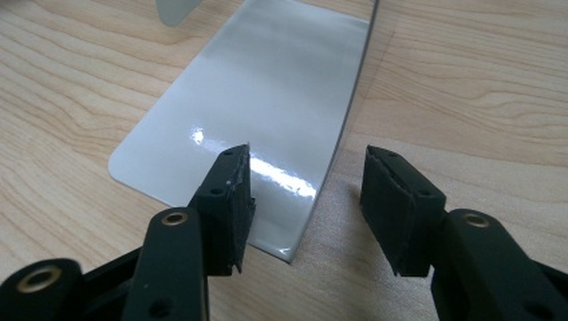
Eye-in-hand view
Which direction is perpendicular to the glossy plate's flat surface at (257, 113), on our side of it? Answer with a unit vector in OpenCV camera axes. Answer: [-0.02, -0.50, -0.87]
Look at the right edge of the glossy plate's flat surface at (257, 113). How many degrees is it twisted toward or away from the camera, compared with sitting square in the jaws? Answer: Toward by 2 degrees.
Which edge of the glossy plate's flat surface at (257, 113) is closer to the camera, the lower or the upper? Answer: Lower.
